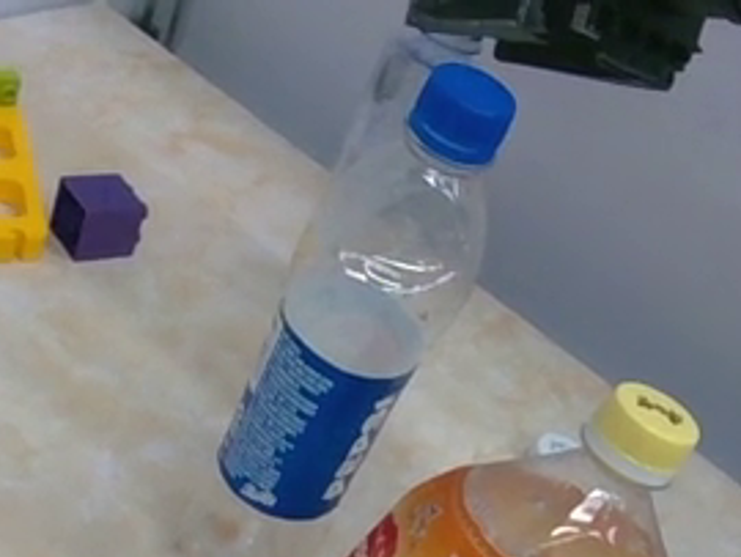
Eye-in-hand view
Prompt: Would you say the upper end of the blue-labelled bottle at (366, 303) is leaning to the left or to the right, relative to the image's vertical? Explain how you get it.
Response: Ends: upper (480, 69); lower (265, 513)
Result: to the right

